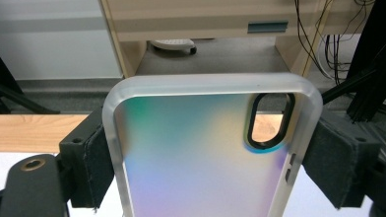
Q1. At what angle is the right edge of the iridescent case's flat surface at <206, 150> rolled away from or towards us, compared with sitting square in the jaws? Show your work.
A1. Normal (right, down, forward): (0.09, 0.51, -0.86)
Line between the fingertips: (1.00, 0.01, 0.03)
Result: away by 4°

